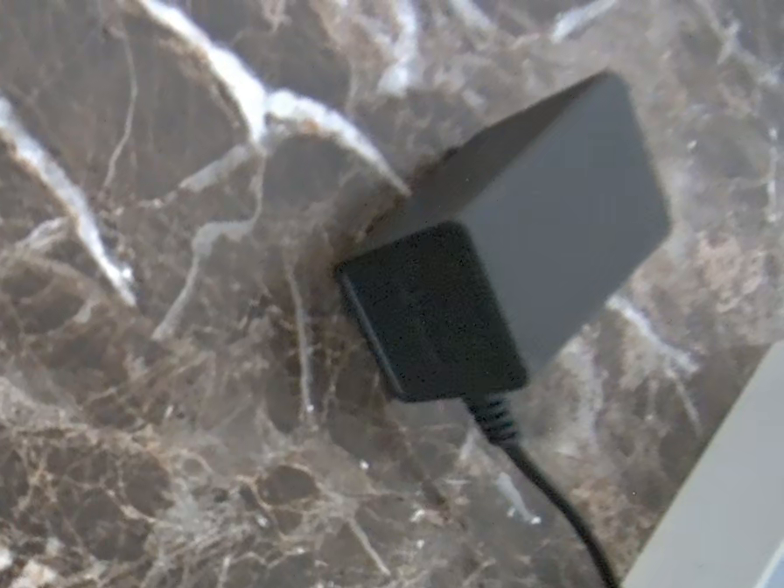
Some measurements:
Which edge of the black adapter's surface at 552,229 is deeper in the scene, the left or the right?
right
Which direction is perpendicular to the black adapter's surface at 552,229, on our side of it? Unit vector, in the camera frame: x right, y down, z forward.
[0.77, -0.20, -0.61]
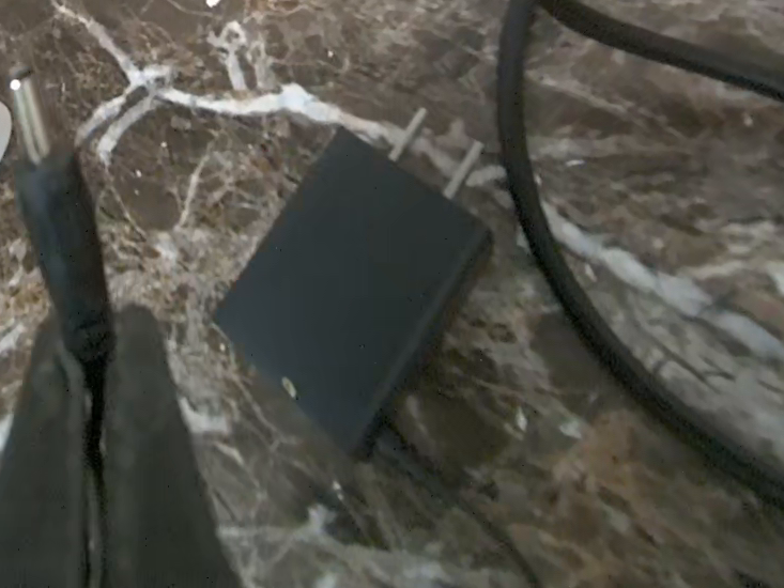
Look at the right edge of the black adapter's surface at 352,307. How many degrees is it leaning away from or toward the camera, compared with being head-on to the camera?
8° toward
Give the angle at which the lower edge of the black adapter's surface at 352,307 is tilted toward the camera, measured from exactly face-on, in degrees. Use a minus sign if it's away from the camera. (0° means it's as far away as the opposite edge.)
10
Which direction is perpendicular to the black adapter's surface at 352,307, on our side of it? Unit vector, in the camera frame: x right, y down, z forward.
[-0.09, -0.19, -0.98]
